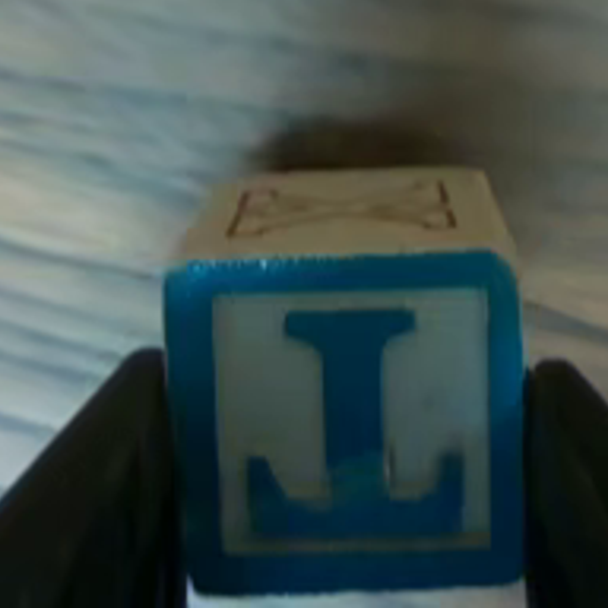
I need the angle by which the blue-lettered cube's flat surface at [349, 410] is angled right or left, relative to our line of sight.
1 deg left
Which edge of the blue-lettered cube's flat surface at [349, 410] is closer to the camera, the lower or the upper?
upper
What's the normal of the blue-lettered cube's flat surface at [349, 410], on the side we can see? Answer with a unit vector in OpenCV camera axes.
x=-0.06, y=0.24, z=-0.97
